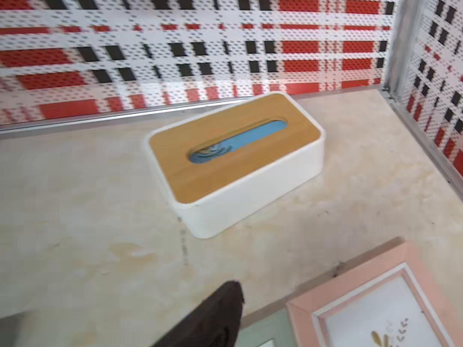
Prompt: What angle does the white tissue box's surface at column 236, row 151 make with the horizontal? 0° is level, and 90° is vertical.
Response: 2°

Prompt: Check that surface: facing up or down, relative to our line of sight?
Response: up

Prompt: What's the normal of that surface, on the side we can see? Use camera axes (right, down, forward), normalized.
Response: [-0.21, -0.64, -0.74]

